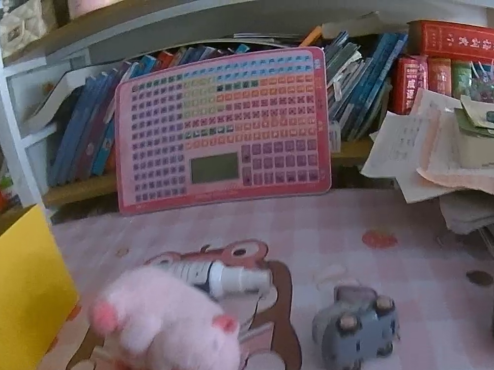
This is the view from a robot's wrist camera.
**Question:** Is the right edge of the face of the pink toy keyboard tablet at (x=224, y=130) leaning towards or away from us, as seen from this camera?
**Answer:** Towards

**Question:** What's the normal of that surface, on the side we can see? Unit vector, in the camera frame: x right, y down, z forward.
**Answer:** x=-0.21, y=-0.04, z=-0.98

